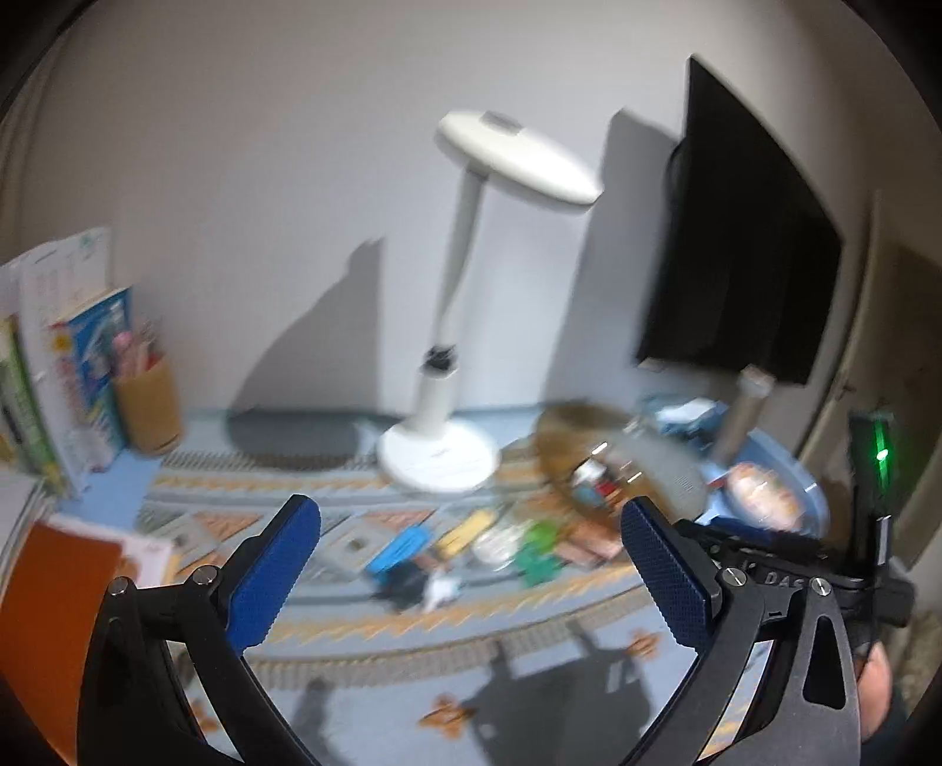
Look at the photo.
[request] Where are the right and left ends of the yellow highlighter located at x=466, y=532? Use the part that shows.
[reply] x=492, y=510 and x=439, y=555
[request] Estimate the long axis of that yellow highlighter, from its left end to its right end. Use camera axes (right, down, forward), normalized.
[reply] [0.60, -0.25, 0.76]
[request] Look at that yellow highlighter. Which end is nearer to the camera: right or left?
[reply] Left
